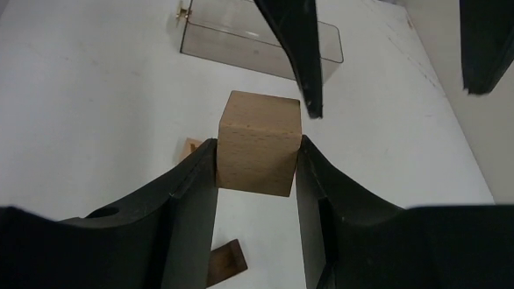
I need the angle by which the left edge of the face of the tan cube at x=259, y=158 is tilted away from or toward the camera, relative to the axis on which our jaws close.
3 deg away.
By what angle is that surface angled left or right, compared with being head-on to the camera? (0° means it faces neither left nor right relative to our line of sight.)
5 deg left.
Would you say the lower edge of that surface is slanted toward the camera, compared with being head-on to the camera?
Nope.
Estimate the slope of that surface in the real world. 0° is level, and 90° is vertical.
63 deg.
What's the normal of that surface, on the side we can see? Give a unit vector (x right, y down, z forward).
[-0.08, 0.52, -0.85]
